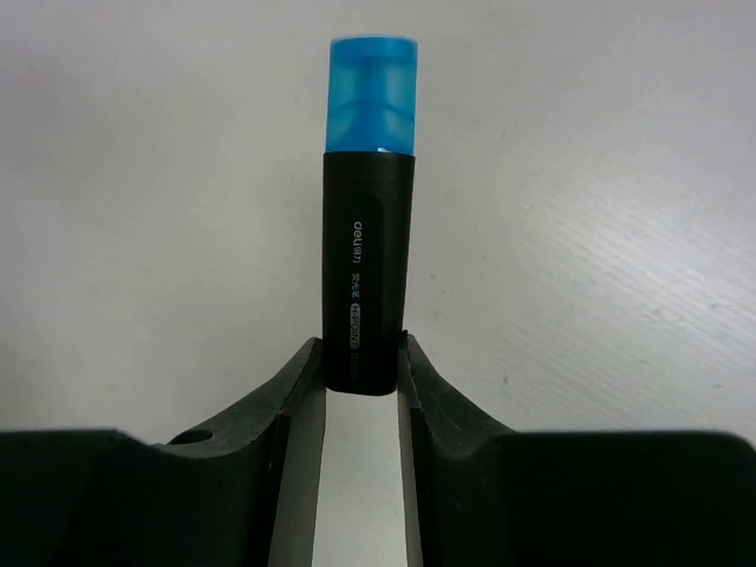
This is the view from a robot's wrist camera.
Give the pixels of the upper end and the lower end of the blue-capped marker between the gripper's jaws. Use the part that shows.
(374, 36) and (358, 393)
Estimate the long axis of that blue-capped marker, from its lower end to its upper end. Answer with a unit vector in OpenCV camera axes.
(0.05, -0.99, -0.13)
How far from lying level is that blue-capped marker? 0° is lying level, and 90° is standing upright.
9°.
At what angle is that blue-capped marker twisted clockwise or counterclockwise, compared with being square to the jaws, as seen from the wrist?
Clockwise by 5°.
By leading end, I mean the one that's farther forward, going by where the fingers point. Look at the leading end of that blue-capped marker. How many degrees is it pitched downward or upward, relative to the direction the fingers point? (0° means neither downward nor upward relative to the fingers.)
Upward by 48°.
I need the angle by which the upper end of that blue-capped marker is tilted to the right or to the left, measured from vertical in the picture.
To the right by 3°.
